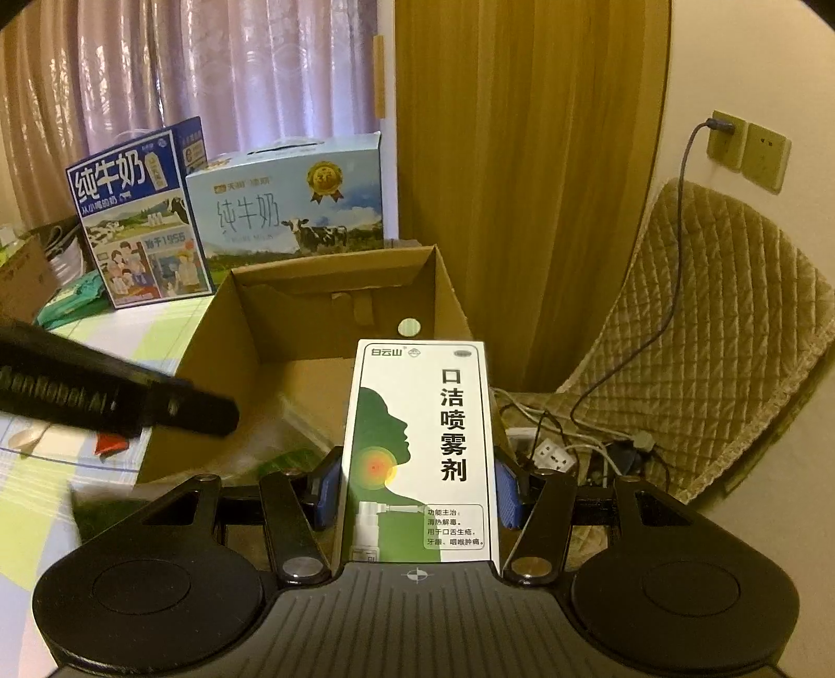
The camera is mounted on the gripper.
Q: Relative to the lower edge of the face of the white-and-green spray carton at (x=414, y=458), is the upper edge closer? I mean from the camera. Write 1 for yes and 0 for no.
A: 0
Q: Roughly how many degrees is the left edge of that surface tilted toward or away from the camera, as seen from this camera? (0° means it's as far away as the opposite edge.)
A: away from the camera by 1°
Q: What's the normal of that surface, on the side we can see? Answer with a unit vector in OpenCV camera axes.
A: (0.00, -0.66, -0.75)
